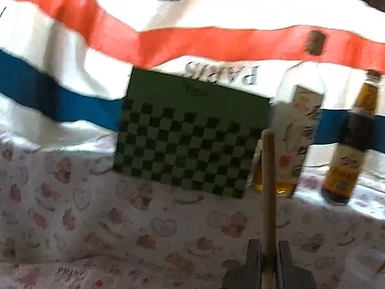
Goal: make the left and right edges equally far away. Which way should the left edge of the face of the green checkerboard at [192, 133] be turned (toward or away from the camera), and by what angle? Turn it toward the camera by 4 deg
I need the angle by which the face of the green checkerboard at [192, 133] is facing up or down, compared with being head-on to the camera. Down by 8 deg
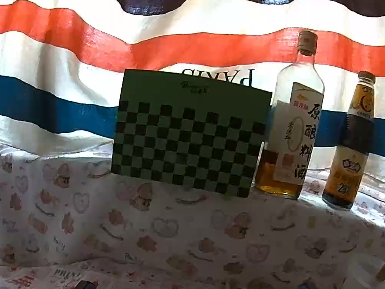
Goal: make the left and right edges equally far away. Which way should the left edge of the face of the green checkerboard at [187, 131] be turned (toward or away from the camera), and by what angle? Turn it toward the camera by 5 deg
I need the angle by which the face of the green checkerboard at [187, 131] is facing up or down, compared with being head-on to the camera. Down by 3 deg
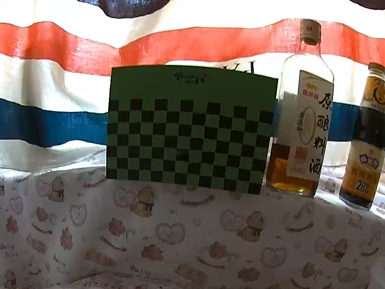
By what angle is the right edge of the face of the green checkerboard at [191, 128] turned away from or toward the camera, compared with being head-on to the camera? Toward the camera by 5 deg
